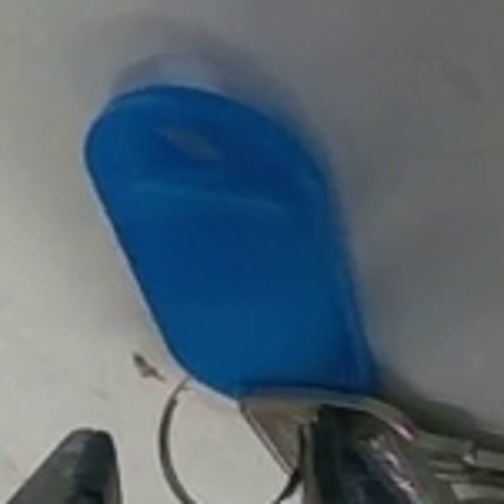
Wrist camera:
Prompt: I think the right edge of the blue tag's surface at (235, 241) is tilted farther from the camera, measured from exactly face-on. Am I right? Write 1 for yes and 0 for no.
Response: 0

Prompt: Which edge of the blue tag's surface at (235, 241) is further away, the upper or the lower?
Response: Lower

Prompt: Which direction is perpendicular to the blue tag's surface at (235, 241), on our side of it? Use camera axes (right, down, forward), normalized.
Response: [-0.39, 0.72, -0.58]

